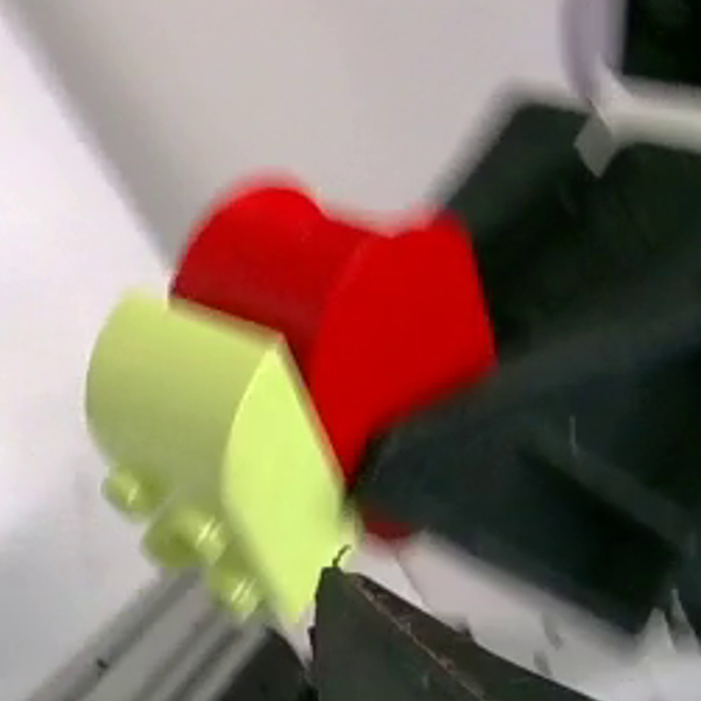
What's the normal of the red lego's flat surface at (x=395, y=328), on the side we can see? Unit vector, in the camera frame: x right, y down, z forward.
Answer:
(0.74, 0.23, -0.63)
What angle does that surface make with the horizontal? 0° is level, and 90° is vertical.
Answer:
43 degrees
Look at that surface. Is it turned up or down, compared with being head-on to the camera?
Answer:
Down
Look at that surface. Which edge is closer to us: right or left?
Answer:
Left
